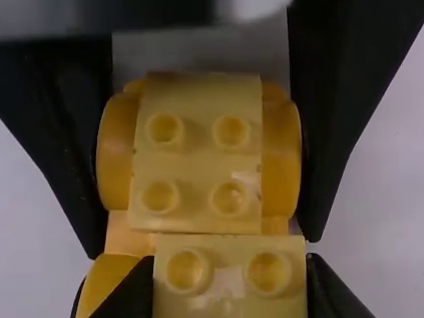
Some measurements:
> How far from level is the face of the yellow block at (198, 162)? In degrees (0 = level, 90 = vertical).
3 degrees
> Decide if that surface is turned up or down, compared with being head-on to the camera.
up
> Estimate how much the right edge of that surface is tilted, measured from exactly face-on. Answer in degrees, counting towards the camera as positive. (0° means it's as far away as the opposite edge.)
4
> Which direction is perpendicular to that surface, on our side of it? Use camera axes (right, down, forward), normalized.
(-0.03, -0.18, -0.98)
